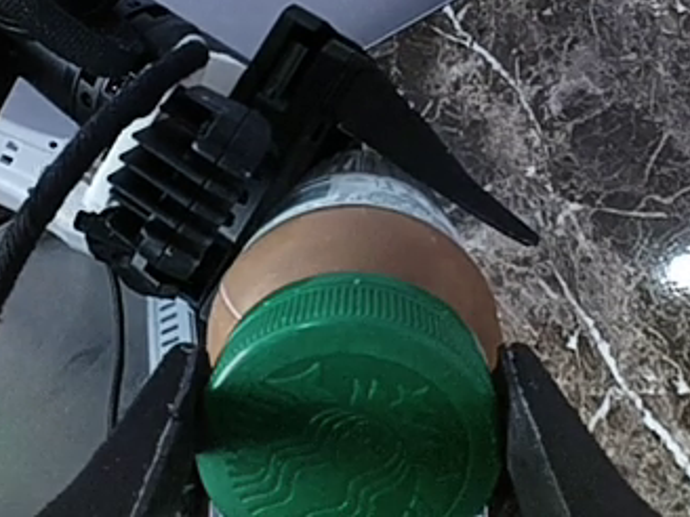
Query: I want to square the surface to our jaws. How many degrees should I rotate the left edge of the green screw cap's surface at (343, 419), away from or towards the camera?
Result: Turn it 3° towards the camera.
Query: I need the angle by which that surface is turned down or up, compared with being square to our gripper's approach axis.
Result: 31° up.
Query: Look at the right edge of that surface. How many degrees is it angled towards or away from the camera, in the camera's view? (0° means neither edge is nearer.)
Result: 4° towards.
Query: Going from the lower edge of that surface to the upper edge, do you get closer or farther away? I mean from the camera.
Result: Closer.
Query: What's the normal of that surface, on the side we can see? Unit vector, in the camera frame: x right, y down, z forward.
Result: [-0.06, 0.25, -0.97]
